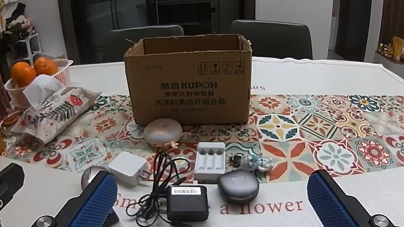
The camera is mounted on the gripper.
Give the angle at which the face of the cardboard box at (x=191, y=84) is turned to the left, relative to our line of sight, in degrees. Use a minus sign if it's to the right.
6
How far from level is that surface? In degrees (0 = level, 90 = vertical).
90°
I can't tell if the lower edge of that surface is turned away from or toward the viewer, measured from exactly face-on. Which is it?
Away
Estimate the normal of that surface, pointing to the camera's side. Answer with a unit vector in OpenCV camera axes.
x=-0.06, y=0.54, z=-0.84
